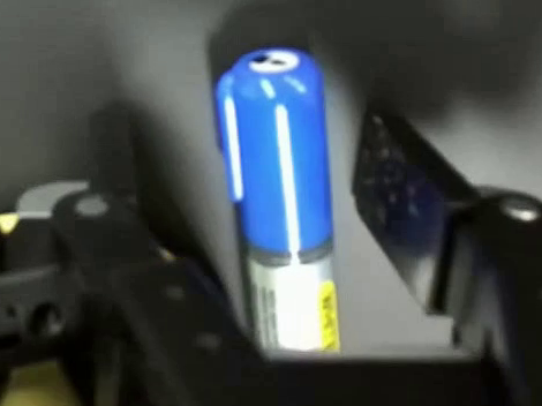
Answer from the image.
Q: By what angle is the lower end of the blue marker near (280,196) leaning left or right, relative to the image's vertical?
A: 7° right.
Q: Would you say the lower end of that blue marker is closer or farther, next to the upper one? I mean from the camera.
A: Farther.
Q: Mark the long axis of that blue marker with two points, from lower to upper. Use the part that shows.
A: (299,353) and (263,47)
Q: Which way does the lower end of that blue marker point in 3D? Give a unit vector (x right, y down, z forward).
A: [0.09, 0.87, 0.49]
